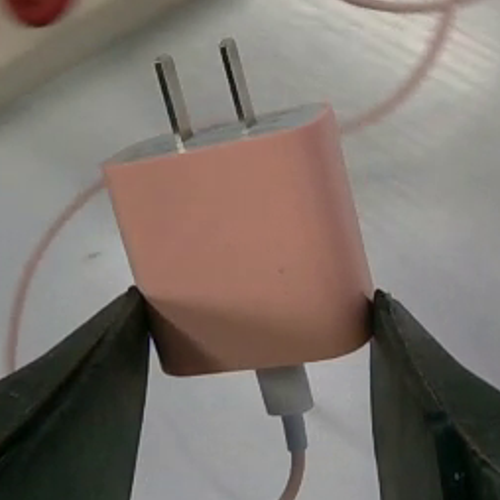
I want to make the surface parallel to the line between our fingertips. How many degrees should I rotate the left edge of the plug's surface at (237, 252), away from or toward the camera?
turn it toward the camera by 10°
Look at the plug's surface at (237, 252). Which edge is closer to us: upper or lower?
upper
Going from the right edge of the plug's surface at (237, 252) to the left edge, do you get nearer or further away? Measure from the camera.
further away
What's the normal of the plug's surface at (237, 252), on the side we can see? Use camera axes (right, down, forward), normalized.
(-0.22, 0.31, -0.92)
